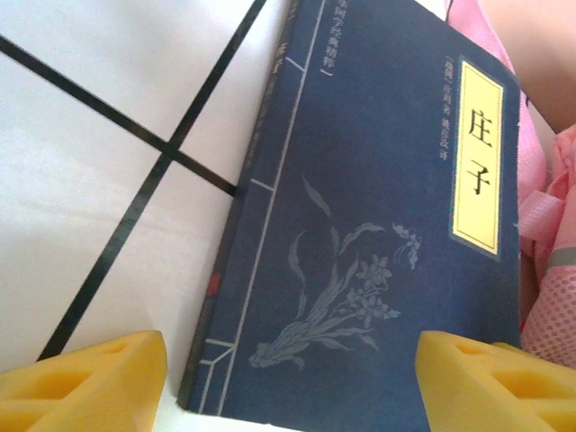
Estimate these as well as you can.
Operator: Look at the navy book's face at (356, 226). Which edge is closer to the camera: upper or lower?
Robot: lower
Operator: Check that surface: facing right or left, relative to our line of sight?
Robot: right
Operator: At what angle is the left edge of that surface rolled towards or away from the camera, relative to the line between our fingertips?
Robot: towards by 25 degrees
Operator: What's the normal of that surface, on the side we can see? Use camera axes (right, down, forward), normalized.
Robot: x=0.42, y=-0.22, z=-0.88
